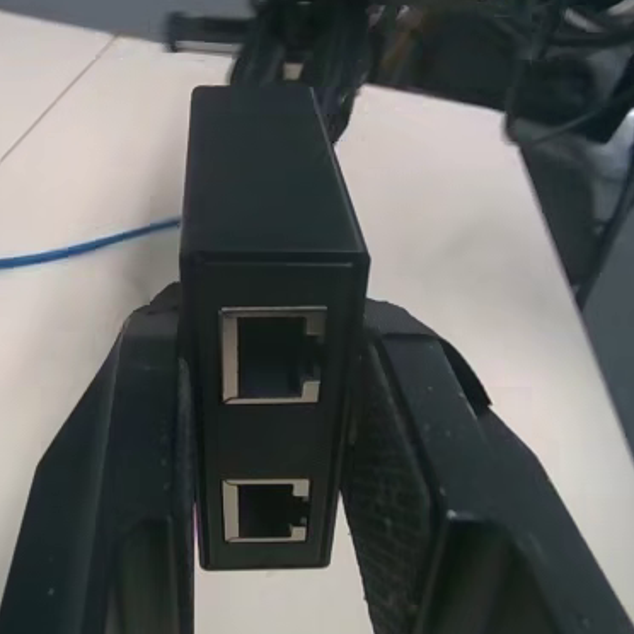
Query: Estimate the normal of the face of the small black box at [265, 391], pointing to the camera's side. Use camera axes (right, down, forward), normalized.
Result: (0.11, 0.53, -0.84)
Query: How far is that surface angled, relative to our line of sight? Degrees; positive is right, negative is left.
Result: 3
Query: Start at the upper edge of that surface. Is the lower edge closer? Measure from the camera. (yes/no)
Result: No
